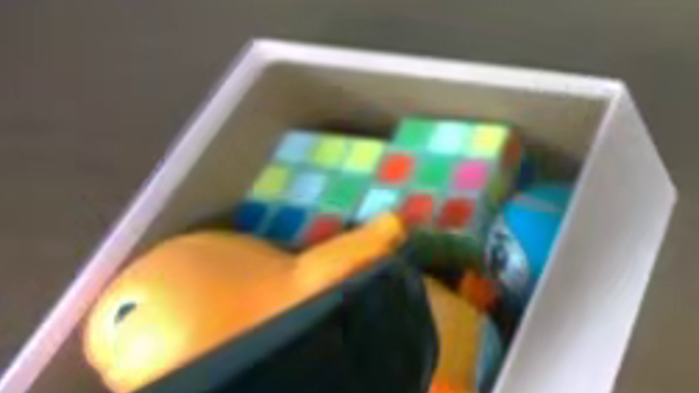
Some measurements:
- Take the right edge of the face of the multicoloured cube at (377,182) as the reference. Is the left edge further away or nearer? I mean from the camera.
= Further away
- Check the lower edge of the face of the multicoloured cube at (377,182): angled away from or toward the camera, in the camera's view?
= Toward
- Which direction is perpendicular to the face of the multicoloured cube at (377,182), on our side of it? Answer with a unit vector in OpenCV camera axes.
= x=-0.46, y=-0.48, z=-0.74
